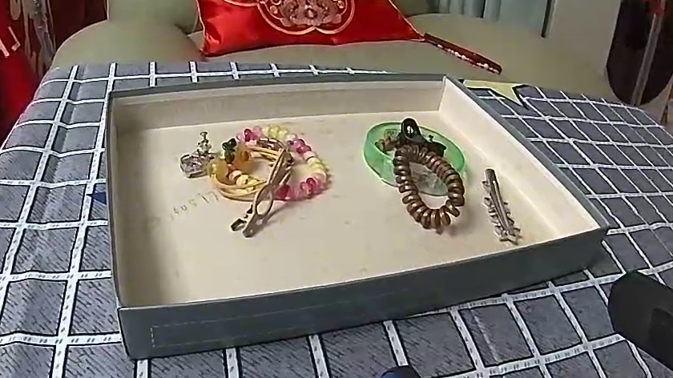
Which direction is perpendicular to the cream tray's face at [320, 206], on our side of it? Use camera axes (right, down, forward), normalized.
[0.16, -0.81, -0.57]
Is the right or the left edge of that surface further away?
The right edge.
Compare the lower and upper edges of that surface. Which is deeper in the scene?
The upper edge.
